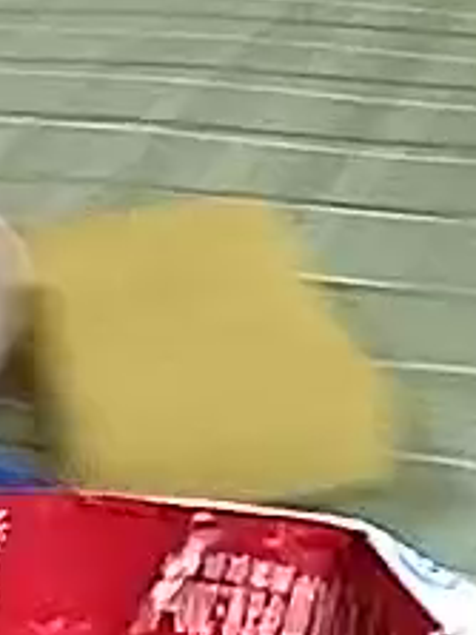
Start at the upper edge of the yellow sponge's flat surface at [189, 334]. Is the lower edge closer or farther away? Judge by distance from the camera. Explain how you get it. Normal (right, down, forward): (-0.03, -0.85, -0.53)
Result: Closer.
